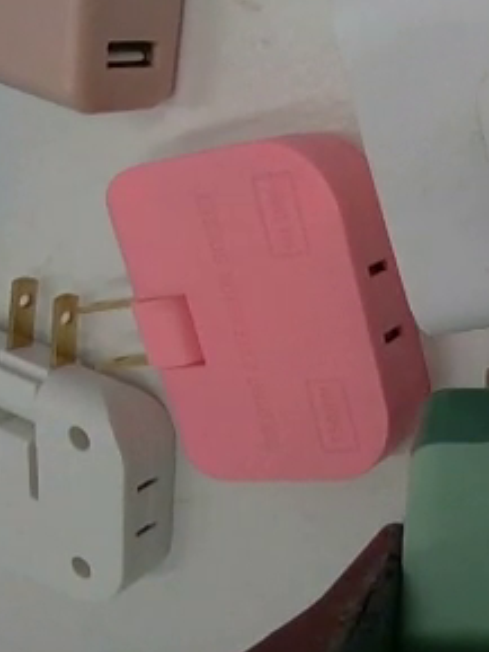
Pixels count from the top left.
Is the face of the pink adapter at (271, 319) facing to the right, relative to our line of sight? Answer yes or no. no
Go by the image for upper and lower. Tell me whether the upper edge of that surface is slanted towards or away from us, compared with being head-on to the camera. towards
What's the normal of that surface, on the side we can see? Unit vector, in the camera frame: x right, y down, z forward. [-0.62, 0.28, -0.74]
